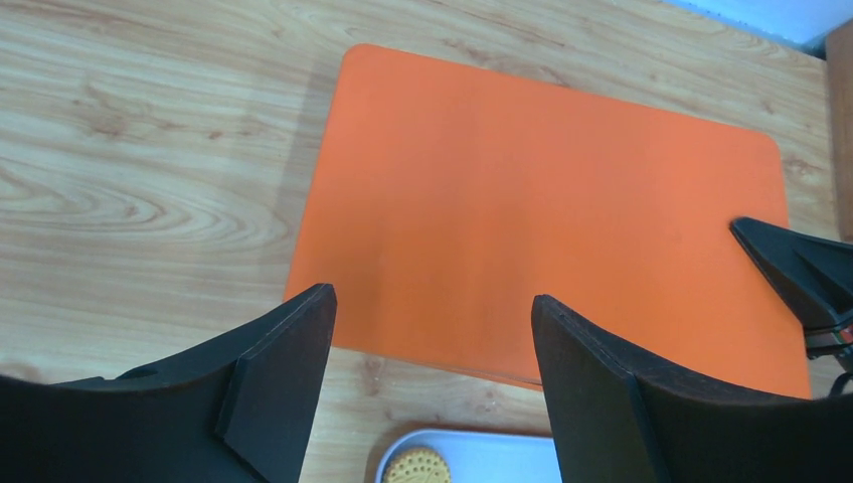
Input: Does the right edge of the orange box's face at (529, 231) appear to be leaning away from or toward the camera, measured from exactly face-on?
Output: away from the camera
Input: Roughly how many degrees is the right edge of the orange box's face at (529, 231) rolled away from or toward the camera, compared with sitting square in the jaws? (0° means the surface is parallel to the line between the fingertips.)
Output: 8 degrees away from the camera
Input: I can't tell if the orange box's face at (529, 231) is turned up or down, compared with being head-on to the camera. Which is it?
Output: up
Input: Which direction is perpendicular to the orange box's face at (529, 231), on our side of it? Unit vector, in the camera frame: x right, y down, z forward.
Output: x=0.12, y=-0.27, z=-0.96
